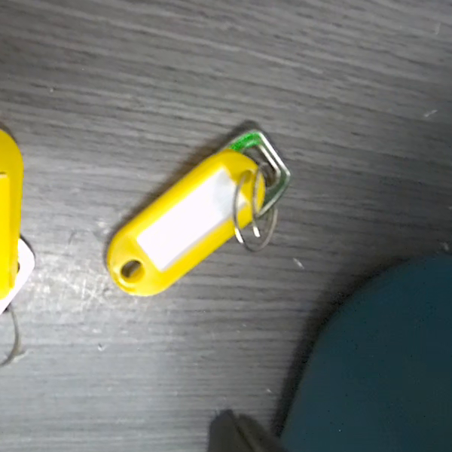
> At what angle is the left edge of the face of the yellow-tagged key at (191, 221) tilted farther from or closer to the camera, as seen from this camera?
closer to the camera by 30°
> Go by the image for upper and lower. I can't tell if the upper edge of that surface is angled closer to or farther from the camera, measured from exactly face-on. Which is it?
closer to the camera
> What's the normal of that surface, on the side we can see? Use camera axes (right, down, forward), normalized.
(0.50, 0.40, -0.76)
